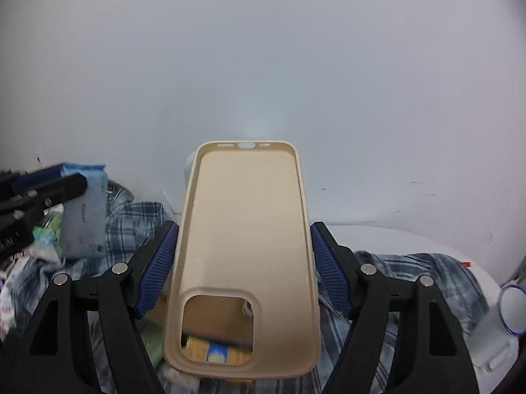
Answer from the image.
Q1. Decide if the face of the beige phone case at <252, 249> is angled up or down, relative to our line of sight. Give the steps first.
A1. Normal (right, down, forward): (0.03, -0.54, -0.84)
Result: up

